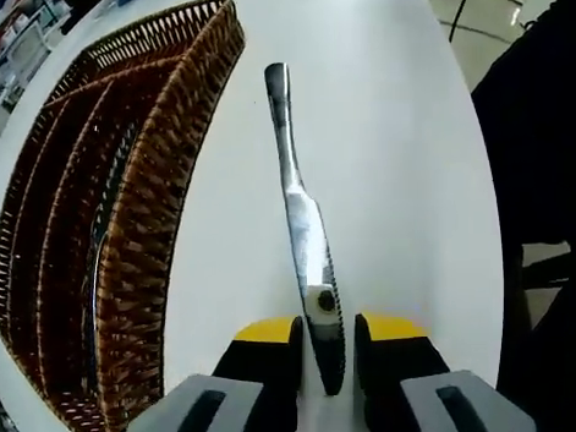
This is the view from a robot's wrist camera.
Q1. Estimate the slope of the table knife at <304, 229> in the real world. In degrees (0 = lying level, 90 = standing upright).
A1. 2 degrees

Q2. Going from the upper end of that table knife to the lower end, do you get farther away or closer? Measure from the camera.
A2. closer

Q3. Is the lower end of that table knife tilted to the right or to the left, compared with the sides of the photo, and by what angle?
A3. right by 12 degrees

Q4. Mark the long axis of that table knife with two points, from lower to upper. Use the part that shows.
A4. <342, 393> and <271, 64>

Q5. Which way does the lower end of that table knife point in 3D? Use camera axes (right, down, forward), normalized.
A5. (0.18, 0.91, -0.38)

